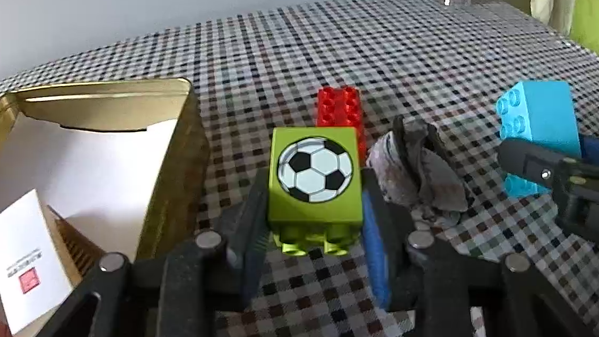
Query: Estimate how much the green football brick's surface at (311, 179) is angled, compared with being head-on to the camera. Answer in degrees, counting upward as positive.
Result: 24
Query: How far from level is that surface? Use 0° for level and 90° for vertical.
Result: 15 deg.
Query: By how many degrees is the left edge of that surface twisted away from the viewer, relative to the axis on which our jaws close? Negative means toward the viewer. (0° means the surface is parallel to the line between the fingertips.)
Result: 1
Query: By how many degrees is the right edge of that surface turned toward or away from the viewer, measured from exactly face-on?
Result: 1 deg toward.
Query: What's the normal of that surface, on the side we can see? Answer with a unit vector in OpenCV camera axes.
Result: x=-0.04, y=-0.44, z=-0.90
